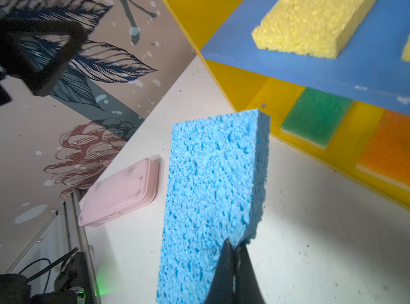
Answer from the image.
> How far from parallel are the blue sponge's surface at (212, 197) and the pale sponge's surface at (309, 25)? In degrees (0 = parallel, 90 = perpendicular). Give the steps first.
Normal (right, down, forward): [-0.70, -0.15, -0.70]
Other normal: [-0.56, -0.45, -0.70]
Result: 19 degrees
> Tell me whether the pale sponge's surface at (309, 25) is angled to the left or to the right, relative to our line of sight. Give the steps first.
Normal (right, down, forward): [-0.56, -0.45, -0.70]
Result: Left
